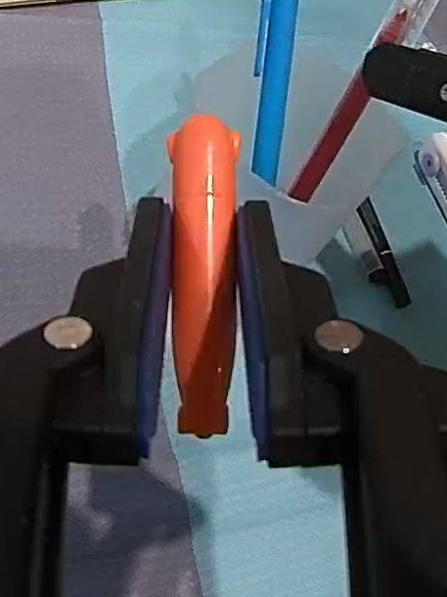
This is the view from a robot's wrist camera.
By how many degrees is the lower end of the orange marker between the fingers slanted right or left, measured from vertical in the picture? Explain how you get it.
Ends: lower 204,436; upper 205,114
Result: 0°.

